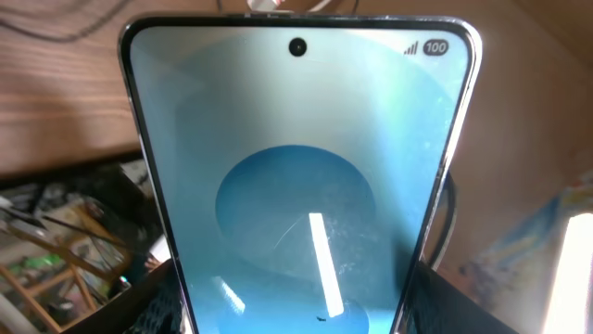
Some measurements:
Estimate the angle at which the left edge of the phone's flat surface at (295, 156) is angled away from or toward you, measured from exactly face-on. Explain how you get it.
Normal (right, down, forward): (-0.02, 0.43, -0.91)
Result: away from me by 1 deg
